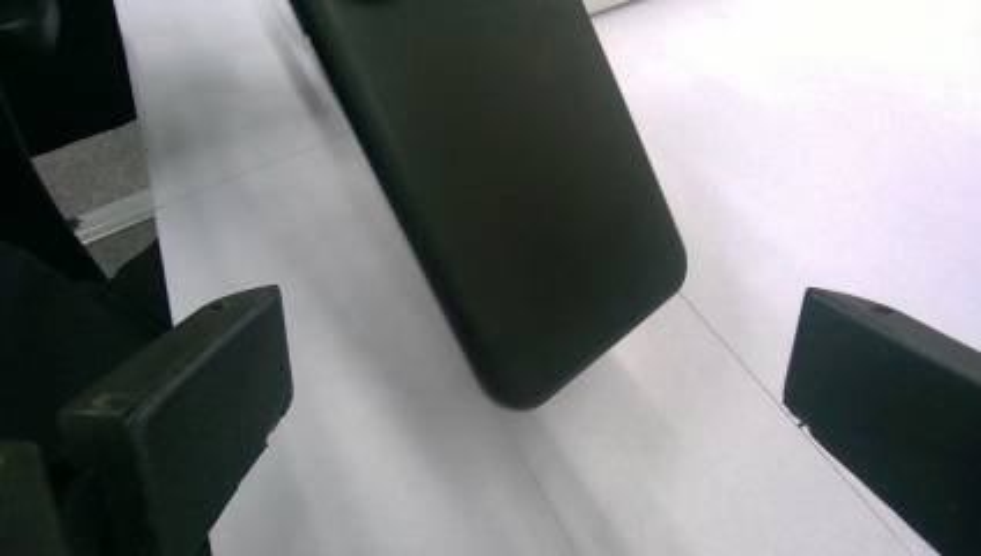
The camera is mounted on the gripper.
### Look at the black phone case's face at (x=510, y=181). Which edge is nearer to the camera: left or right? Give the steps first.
Normal (right, down, forward): [0.43, -0.04, -0.90]
Result: left

